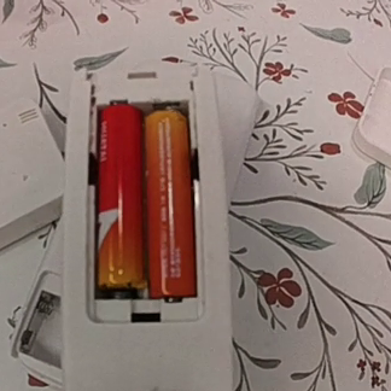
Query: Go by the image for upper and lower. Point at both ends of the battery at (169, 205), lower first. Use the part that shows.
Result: (173, 300) and (163, 110)
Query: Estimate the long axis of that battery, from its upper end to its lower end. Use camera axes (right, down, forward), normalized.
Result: [0.06, 0.94, -0.33]
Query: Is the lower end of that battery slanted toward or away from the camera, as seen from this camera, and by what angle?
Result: 19 deg toward
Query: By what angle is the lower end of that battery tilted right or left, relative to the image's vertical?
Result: 3 deg right
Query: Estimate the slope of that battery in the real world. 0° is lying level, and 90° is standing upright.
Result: 7 deg
